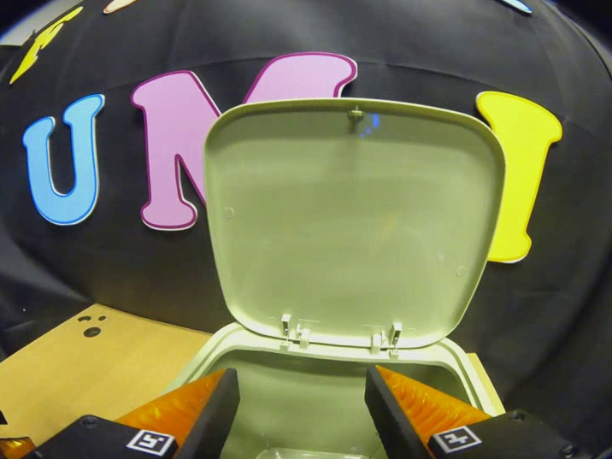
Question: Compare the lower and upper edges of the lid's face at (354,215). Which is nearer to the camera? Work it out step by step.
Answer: Normal (right, down, forward): (-0.17, 0.34, -0.93)
Result: The upper edge

